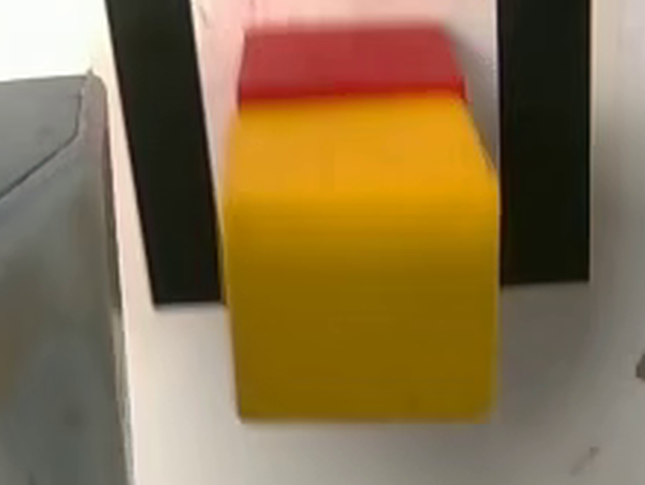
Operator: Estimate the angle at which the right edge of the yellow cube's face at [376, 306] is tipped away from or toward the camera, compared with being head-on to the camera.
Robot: 4° away from the camera.
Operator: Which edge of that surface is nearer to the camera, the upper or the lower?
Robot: The upper edge.
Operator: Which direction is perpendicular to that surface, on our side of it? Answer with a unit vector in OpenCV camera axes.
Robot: (0.02, 0.45, -0.89)
